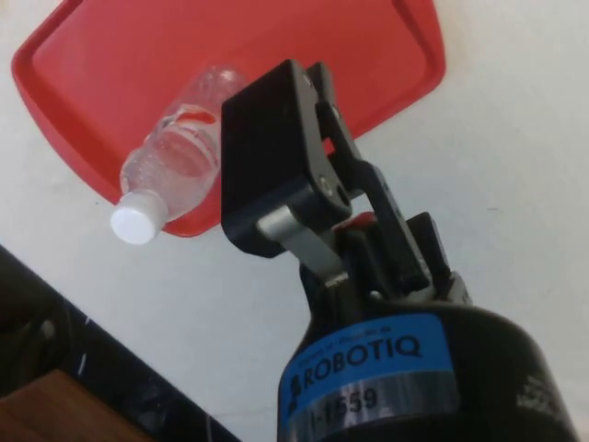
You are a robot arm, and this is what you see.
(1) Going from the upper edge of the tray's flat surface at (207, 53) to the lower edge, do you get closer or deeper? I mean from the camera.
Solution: deeper
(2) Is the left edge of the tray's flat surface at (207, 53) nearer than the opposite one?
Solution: no
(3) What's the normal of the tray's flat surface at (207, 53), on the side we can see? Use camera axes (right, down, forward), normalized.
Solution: x=-0.15, y=0.56, z=-0.81
